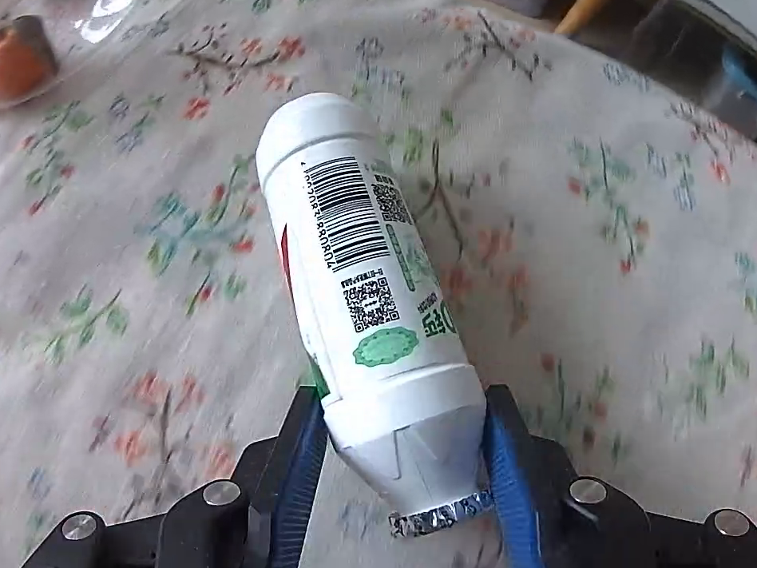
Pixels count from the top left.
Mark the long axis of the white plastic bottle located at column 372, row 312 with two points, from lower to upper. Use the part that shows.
column 443, row 527 and column 307, row 94
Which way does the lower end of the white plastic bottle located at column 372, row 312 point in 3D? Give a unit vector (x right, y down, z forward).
[0.29, 0.91, -0.31]
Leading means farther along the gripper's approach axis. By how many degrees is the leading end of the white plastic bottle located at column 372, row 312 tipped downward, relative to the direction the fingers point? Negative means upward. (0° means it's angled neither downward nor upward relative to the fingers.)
-56
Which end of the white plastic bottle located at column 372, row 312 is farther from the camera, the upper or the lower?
The upper end.
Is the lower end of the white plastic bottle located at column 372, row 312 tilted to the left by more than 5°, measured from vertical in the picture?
No.
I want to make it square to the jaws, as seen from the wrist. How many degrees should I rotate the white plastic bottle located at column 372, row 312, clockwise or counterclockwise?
Turn it clockwise by 21°.
